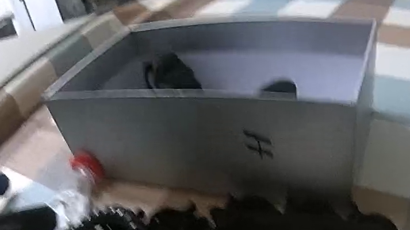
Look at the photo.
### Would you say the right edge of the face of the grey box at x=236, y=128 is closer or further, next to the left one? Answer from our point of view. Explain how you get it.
Normal (right, down, forward): x=-0.42, y=0.55, z=-0.72
Result: Closer.

